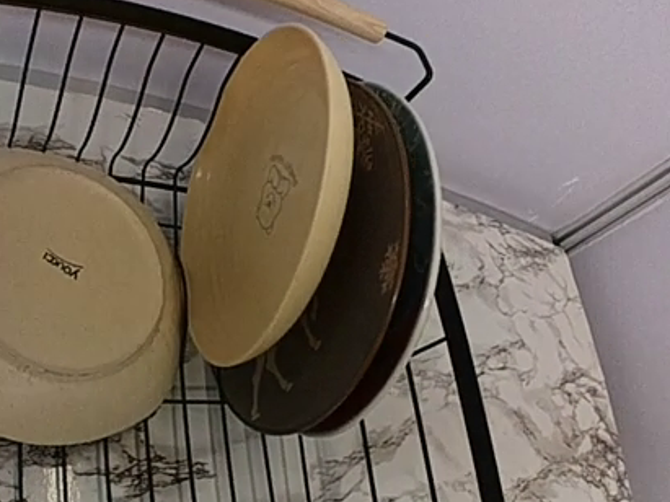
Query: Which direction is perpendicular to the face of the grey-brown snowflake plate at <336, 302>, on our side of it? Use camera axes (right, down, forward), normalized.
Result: (-0.80, -0.23, -0.55)
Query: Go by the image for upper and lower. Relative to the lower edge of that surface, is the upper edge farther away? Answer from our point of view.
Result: Yes.
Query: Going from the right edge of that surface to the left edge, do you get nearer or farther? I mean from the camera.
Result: Farther.
